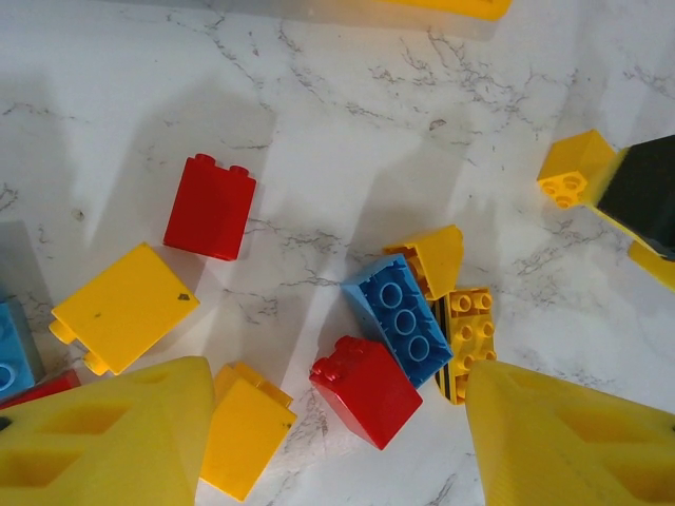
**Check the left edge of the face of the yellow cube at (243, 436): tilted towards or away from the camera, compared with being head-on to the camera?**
Towards the camera

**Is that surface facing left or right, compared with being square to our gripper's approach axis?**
Right

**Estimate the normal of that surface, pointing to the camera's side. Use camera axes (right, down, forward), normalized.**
(0.42, -0.08, -0.90)

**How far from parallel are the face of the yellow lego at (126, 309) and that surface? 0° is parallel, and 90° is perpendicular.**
0 degrees

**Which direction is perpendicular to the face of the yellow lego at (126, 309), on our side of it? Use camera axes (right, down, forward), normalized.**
(0.42, -0.08, -0.90)

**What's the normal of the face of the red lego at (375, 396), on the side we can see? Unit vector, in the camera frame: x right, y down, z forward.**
(0.43, -0.07, -0.90)

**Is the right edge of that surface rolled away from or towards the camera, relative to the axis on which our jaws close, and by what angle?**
26 degrees away from the camera

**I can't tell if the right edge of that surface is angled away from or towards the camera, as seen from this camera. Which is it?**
Away from the camera

